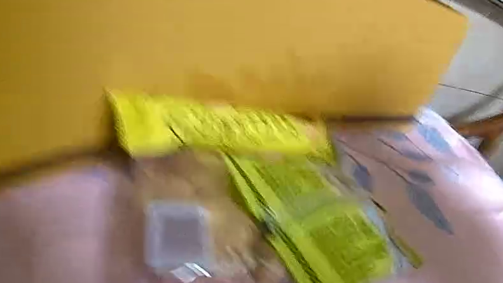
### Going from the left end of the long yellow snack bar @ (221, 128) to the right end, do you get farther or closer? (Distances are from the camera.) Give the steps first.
Ends: right (335, 145); left (106, 123)
Axis, left to right (right, down, forward): x=0.82, y=0.08, z=0.57
Result: farther

